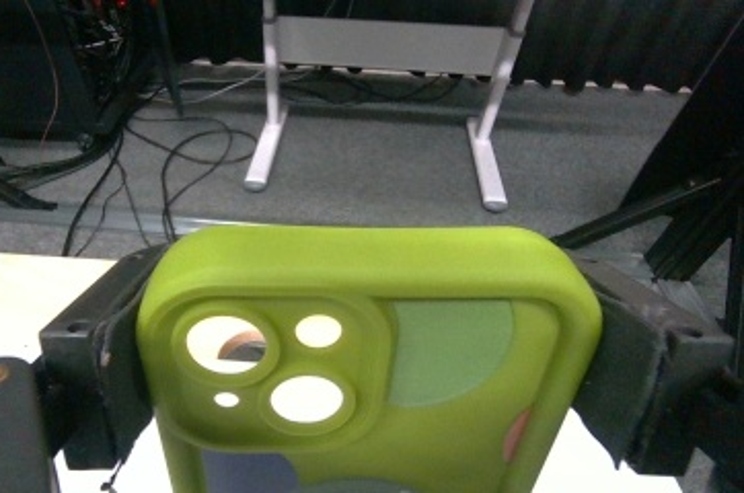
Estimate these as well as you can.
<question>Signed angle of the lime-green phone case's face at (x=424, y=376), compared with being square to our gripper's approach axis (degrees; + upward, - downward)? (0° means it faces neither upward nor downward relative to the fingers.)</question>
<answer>-8</answer>
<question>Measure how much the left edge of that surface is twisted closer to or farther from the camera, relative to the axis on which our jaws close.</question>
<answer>0 deg</answer>
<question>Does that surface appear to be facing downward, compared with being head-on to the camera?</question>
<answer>Yes</answer>
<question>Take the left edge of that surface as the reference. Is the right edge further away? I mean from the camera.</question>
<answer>Yes</answer>
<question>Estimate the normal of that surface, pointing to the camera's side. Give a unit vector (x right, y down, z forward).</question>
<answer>x=0.14, y=0.43, z=-0.89</answer>
